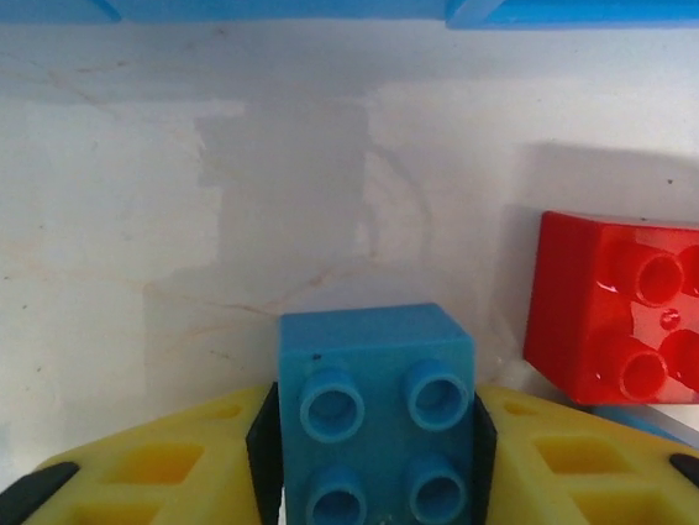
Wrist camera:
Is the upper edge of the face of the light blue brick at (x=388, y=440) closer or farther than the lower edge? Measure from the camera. closer
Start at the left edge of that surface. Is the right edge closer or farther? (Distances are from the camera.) farther
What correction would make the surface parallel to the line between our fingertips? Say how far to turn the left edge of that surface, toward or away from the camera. turn it away from the camera by 9 degrees
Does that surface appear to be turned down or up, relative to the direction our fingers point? up
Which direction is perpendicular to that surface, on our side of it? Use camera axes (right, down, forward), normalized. (0.11, 0.16, -0.98)
